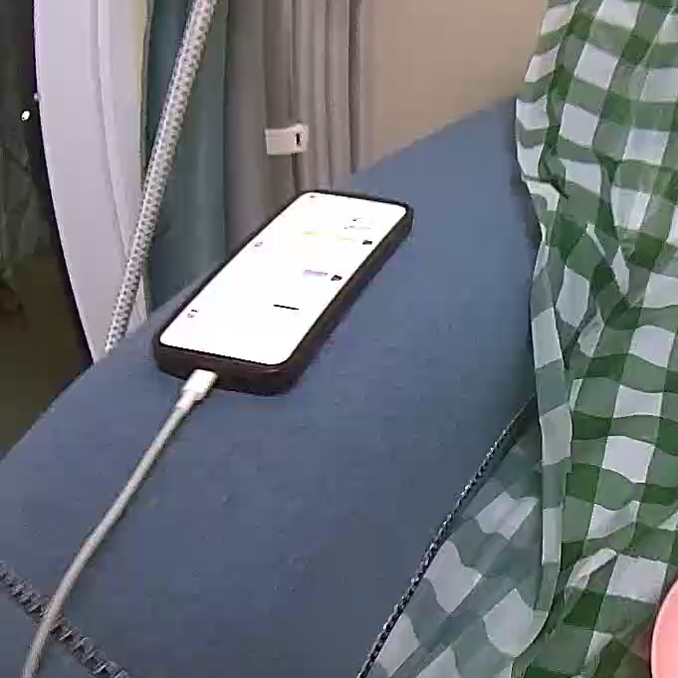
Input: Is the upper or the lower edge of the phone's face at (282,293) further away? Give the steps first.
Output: Normal (right, down, forward): x=-0.04, y=-0.81, z=-0.59
Result: Upper.
